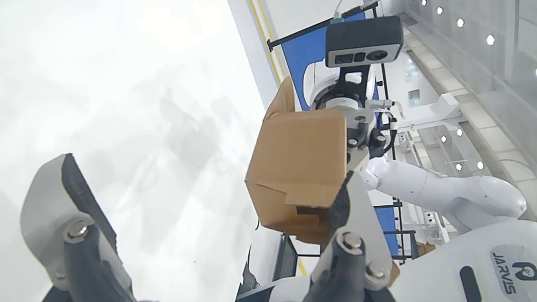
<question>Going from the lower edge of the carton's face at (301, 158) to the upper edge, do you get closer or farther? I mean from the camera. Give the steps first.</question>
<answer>Normal (right, down, forward): [-0.20, -0.67, -0.72]
Result: Farther</answer>
